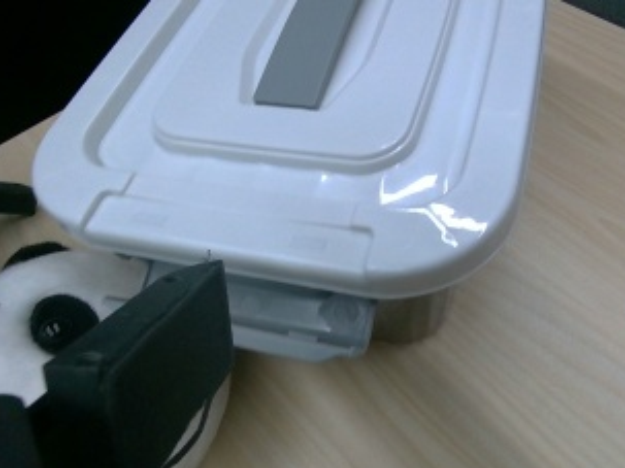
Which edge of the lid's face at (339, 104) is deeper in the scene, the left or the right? left
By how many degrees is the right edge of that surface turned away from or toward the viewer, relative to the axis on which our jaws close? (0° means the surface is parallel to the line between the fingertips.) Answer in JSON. {"direction": "toward", "degrees": 5}
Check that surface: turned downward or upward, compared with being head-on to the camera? up
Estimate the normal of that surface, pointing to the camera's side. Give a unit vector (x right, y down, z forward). (-0.23, -0.53, -0.82)
